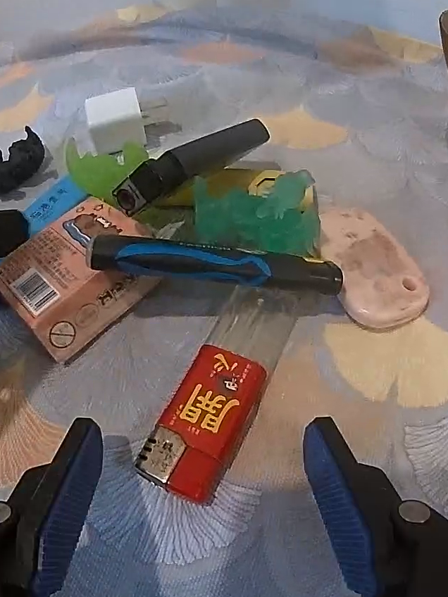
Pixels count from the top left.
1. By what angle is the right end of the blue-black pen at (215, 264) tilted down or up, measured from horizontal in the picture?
Down by 6 deg.
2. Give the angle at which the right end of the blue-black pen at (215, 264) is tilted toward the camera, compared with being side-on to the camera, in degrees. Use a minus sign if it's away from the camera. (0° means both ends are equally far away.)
-6
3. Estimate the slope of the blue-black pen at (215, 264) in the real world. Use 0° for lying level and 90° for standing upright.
13 deg.
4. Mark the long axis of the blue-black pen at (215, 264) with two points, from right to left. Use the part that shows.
(343, 280) and (88, 251)
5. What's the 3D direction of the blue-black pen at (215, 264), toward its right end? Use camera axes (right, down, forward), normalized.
x=0.99, y=0.10, z=0.13
